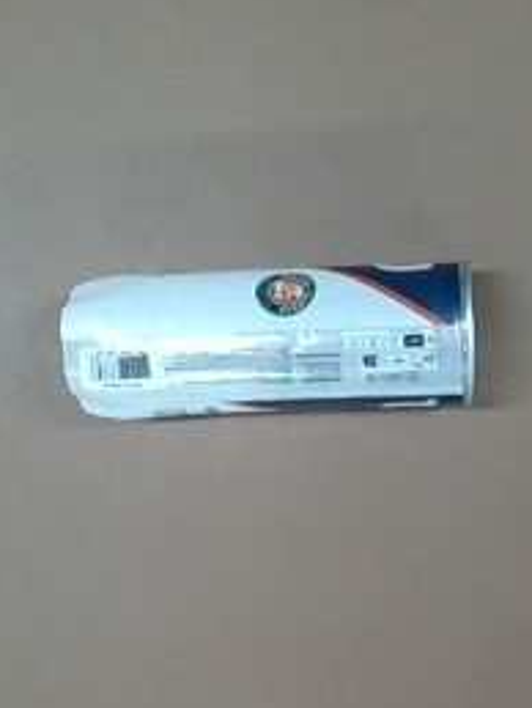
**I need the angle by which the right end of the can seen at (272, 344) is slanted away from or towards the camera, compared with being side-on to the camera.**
9° towards the camera

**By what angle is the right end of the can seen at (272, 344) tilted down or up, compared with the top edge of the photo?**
3° up

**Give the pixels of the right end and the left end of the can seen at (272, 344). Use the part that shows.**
(473, 332) and (64, 356)

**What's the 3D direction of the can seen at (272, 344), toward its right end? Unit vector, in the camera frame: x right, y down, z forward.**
[0.99, -0.07, -0.15]

